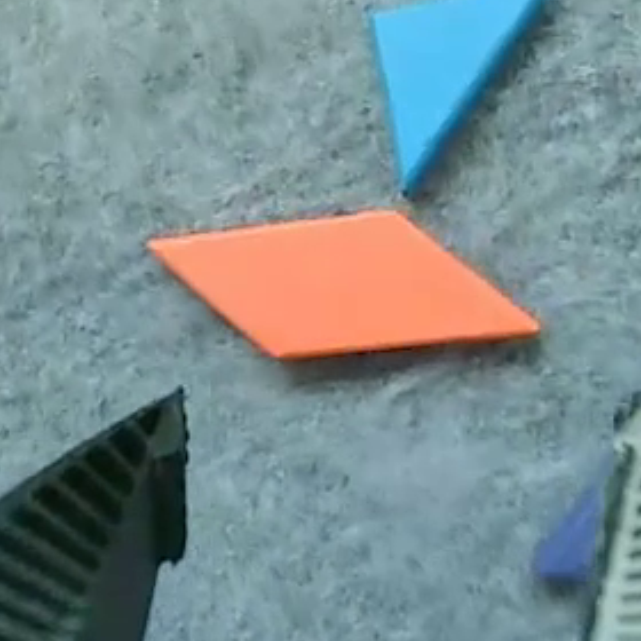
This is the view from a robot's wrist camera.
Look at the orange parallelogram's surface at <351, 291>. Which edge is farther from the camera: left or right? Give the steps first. Normal (right, down, forward): [-0.23, -0.06, -0.97]
Result: left
